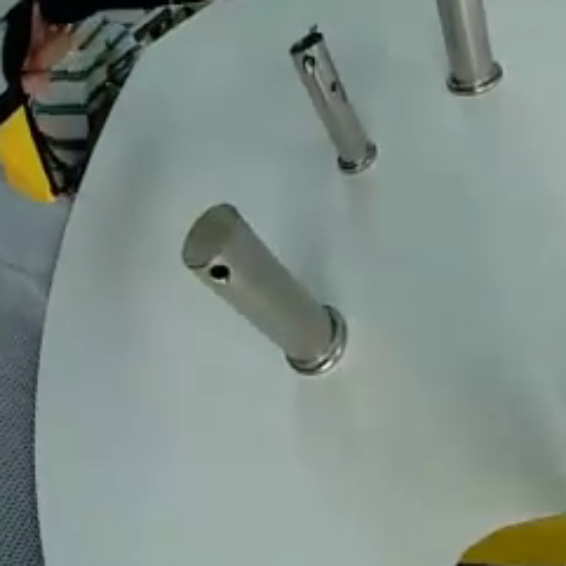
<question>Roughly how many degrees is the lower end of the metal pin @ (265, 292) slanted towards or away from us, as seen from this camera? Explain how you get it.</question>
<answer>Ends: lower (337, 361); upper (198, 218)
Axis, upper to lower (right, down, forward): [0.51, 0.51, 0.69]
Result: 45° away from us</answer>
